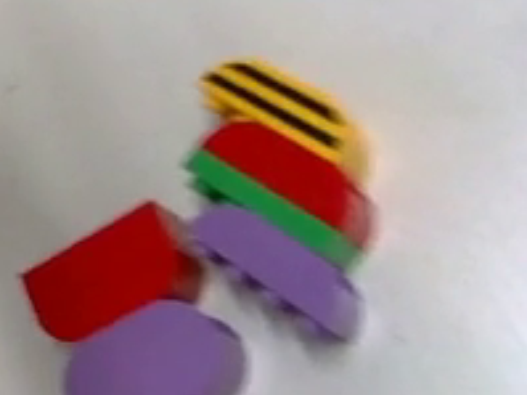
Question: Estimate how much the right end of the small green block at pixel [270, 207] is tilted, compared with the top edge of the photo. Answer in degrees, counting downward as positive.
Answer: 29

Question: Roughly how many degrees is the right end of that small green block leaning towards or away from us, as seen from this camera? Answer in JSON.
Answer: {"direction": "towards", "degrees": 24}

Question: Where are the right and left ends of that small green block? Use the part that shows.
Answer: [358, 256] and [187, 161]

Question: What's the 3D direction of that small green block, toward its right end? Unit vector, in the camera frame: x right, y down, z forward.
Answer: (0.78, 0.47, -0.42)

